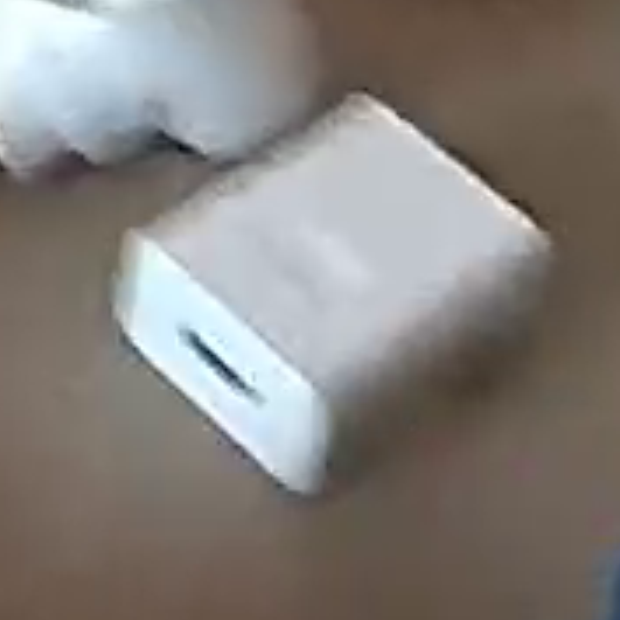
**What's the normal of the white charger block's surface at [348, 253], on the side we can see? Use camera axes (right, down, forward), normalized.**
x=0.17, y=-0.61, z=-0.77

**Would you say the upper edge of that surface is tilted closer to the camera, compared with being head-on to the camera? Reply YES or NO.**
NO

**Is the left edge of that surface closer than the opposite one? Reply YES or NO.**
YES

